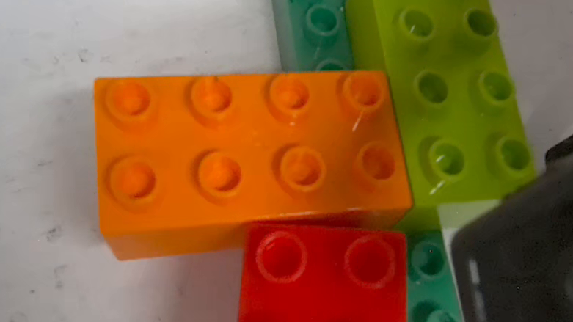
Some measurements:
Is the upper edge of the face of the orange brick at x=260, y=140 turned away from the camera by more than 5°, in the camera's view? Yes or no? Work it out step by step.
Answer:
Normal (right, down, forward): (0.13, -0.38, -0.91)
Result: Yes
